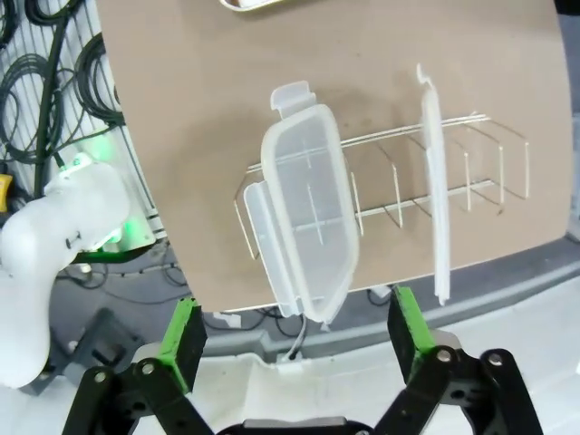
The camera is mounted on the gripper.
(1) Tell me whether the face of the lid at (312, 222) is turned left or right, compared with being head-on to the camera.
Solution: right
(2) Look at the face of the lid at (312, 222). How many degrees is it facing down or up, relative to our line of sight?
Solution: up by 6 degrees
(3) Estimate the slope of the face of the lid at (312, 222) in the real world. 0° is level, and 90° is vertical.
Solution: 70 degrees
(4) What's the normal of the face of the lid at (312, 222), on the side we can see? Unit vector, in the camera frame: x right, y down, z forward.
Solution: [0.89, -0.05, -0.46]
